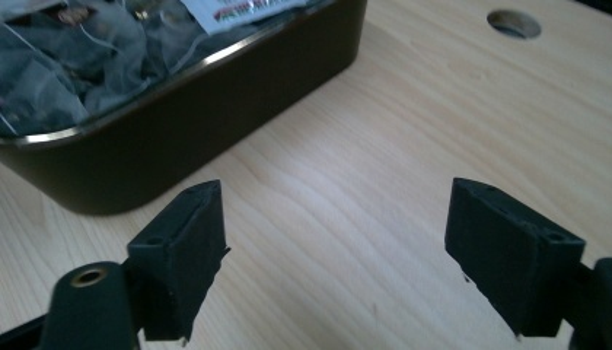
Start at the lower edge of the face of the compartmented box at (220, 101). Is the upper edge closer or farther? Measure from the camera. closer
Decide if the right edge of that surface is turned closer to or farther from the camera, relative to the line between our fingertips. farther
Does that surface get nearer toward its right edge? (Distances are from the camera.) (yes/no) no
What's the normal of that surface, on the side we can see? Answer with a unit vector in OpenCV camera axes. (0.71, 0.60, -0.38)
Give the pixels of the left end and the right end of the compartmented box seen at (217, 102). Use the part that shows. (46, 208) and (368, 10)
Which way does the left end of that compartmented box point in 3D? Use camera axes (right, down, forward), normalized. (-0.71, 0.59, -0.38)
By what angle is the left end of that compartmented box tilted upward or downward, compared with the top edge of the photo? 32 degrees down
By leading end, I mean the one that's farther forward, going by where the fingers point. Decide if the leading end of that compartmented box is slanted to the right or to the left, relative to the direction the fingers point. right
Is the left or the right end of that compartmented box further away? right
